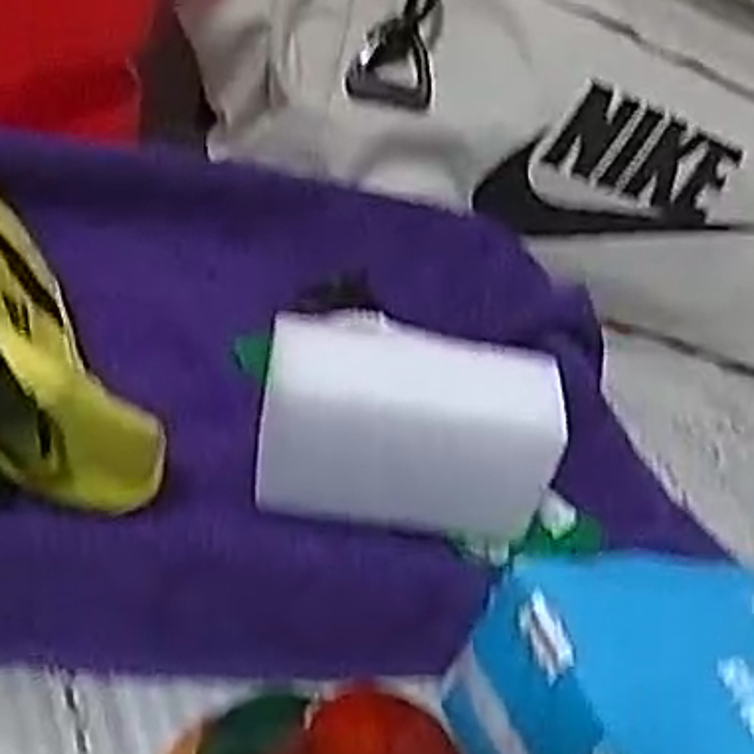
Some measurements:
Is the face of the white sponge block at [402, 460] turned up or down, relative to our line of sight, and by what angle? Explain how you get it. Normal (right, down, forward): (0.03, 0.62, -0.78)
Result: Down by 43°
